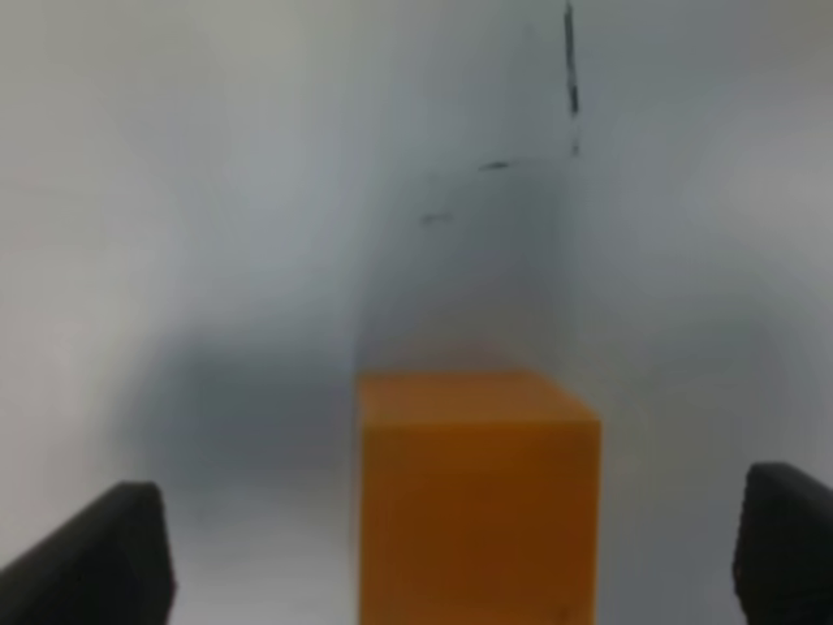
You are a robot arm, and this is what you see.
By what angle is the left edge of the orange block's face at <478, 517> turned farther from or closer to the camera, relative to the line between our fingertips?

3° closer to the camera

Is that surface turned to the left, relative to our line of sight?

No

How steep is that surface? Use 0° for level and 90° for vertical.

1°

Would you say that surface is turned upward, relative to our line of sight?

No

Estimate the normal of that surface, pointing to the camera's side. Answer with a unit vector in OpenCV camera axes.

(0.09, 0.08, -0.99)

